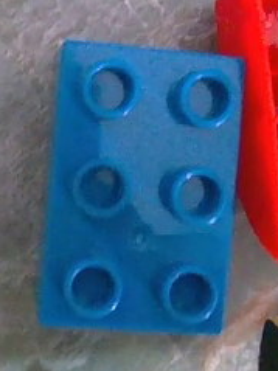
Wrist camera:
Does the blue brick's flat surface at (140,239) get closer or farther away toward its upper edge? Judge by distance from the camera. closer
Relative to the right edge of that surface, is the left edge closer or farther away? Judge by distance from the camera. closer
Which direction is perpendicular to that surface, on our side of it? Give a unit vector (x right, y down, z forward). [0.20, 0.08, -0.98]
